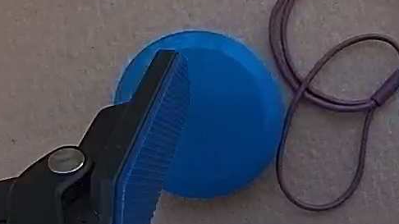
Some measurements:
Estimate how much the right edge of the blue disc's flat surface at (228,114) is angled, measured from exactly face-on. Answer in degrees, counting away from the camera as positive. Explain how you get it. Normal (right, down, forward): (-0.07, 0.01, -1.00)
Result: -1
